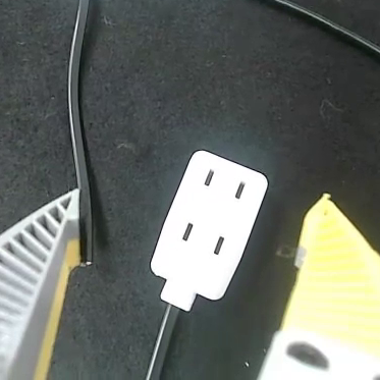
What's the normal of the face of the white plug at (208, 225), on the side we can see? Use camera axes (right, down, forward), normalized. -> [0.08, -0.15, -0.98]
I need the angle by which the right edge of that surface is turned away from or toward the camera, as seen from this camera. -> Away from the camera by 7°.
